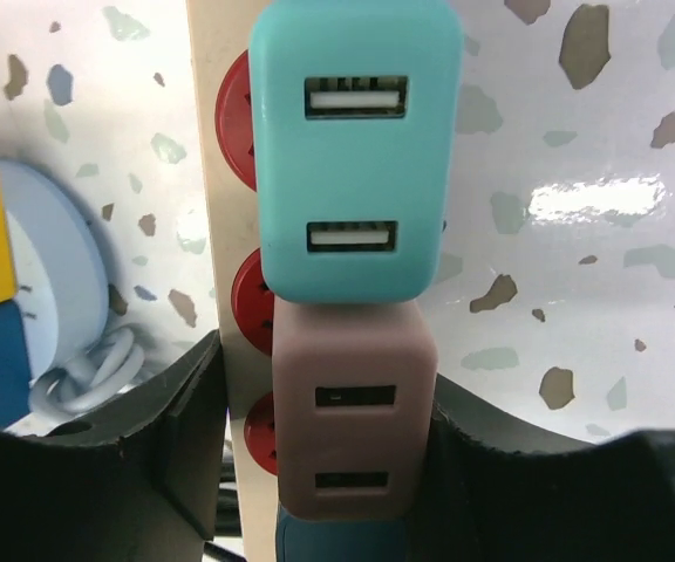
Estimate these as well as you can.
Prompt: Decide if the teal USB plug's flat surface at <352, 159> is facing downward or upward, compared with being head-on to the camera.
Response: Down

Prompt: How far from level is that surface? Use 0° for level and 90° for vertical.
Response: 15°

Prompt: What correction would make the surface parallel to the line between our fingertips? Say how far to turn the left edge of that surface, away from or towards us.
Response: Turn it 3° towards us

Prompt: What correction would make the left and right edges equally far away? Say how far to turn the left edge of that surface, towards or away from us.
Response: Turn it 2° away from us

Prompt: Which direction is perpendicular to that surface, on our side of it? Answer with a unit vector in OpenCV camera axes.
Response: (0.00, 0.44, -0.90)

